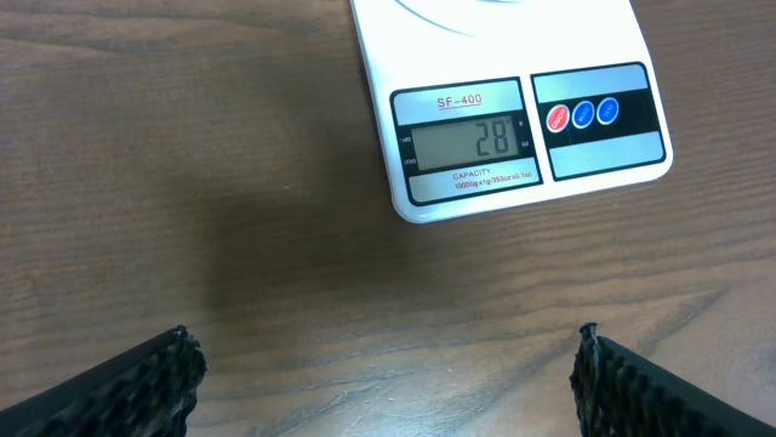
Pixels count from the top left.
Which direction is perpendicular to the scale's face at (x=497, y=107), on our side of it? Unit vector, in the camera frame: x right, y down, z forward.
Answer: (0.14, -0.12, -0.98)
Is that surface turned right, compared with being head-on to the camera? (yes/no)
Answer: yes
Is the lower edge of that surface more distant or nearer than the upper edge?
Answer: nearer
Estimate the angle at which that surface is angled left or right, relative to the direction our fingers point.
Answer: right by 10 deg
